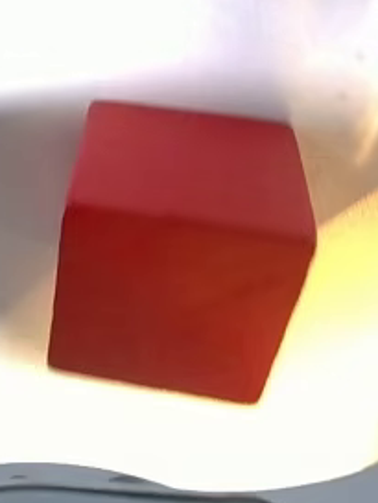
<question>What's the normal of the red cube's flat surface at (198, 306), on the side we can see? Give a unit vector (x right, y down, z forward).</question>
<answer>(0.04, 0.56, -0.83)</answer>
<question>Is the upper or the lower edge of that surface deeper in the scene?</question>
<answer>Lower</answer>
